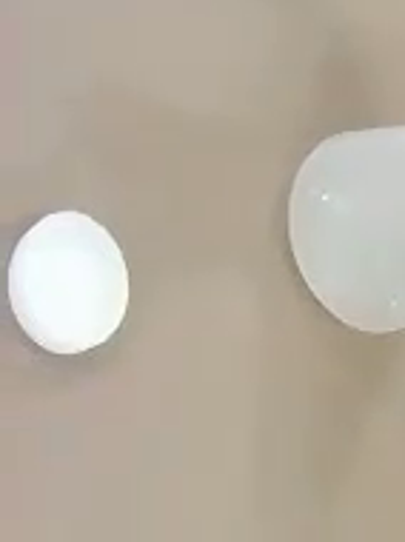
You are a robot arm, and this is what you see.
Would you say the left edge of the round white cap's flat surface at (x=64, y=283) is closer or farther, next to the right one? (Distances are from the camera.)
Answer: closer
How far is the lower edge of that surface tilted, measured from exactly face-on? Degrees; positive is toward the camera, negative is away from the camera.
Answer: 15
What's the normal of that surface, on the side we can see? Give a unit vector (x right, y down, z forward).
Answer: x=0.60, y=-0.23, z=-0.77
